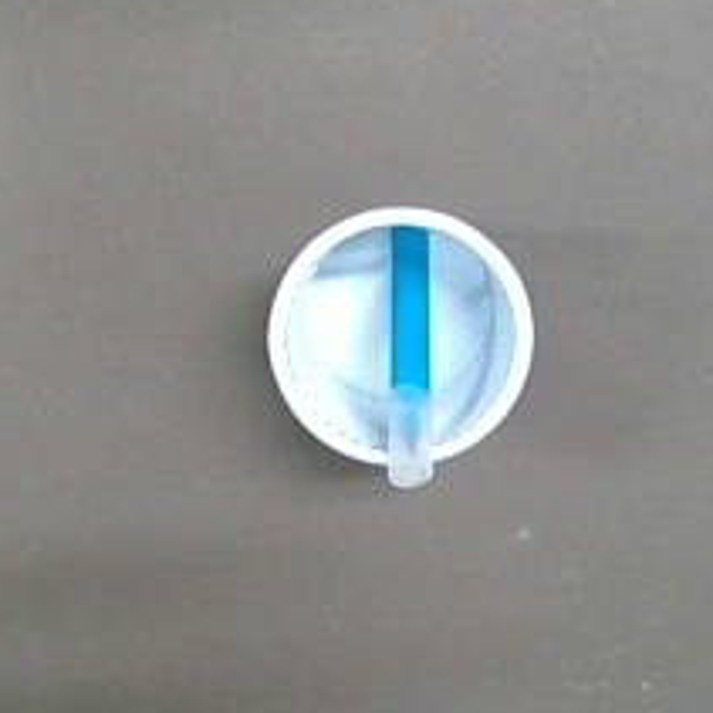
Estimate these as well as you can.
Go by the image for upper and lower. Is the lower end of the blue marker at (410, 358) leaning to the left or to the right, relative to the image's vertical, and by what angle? To the left by 1 deg.
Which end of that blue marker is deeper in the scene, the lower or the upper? The upper end.
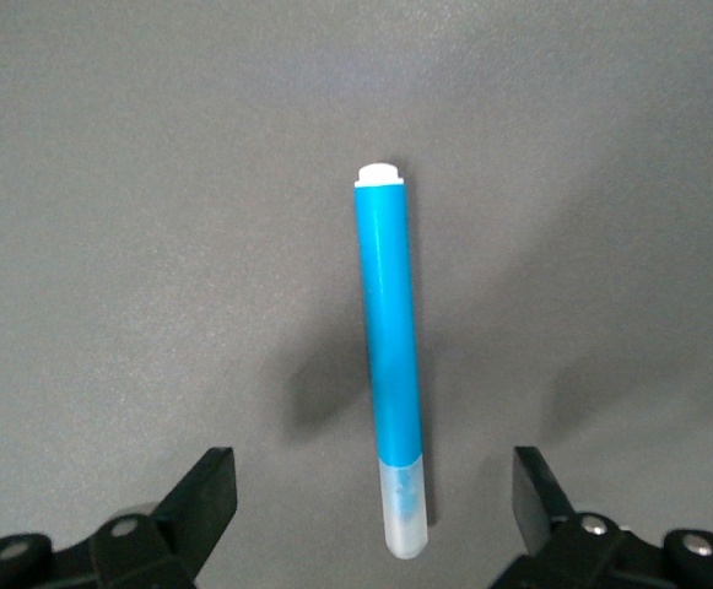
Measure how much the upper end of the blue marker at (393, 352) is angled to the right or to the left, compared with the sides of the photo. To the left by 4 deg.
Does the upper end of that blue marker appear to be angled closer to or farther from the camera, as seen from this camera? Closer to the camera.
